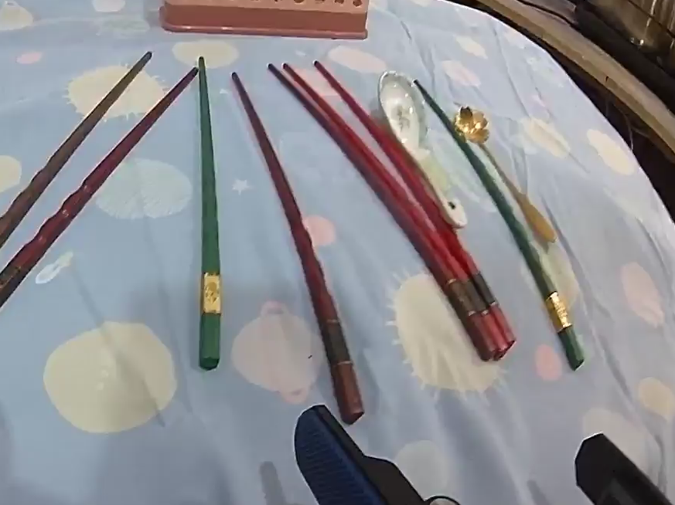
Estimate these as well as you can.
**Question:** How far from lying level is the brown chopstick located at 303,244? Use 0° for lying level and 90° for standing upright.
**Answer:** 0 deg

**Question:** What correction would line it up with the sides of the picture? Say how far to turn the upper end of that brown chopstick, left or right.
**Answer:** Turn it right by 19 deg

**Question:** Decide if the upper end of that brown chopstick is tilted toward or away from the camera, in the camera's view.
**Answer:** Away from the camera

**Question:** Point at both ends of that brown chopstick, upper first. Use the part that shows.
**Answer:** 232,73 and 354,422

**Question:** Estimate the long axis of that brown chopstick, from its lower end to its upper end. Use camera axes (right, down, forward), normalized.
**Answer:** [-0.30, -0.74, 0.60]

